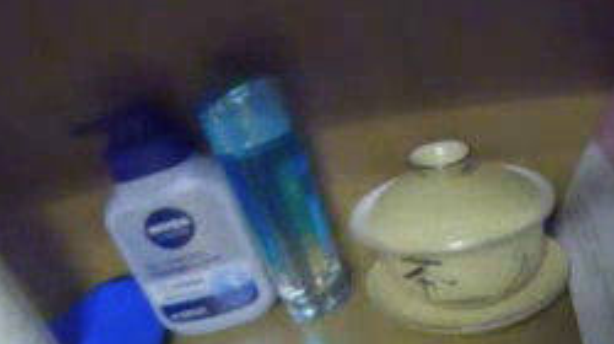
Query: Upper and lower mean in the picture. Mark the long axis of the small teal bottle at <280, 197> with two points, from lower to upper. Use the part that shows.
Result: <327, 314> and <234, 83>
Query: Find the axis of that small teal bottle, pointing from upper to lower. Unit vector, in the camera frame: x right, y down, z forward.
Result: (0.27, 0.86, 0.43)
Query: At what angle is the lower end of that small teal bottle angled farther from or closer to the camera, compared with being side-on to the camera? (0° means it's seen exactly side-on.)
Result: farther from the camera by 28°
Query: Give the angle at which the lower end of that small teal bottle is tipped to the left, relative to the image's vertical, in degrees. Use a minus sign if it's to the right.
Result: -22
